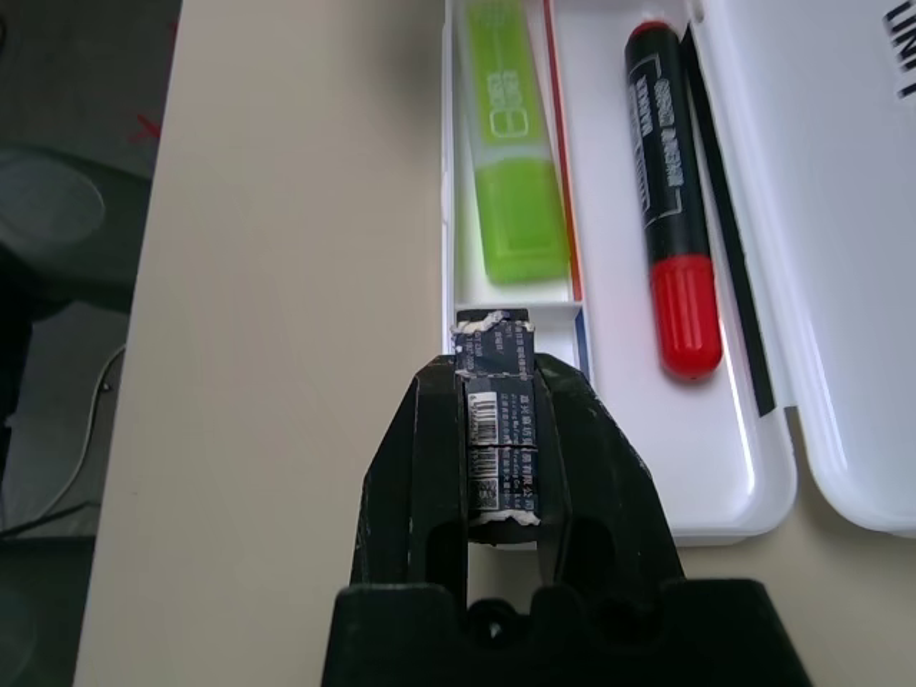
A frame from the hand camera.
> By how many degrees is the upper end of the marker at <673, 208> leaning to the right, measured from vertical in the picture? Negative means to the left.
-7
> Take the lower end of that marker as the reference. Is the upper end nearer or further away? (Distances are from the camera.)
Further away
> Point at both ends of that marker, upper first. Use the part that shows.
<648, 21> and <694, 379>
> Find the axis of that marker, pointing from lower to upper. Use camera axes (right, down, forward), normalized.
x=0.02, y=-0.94, z=0.33
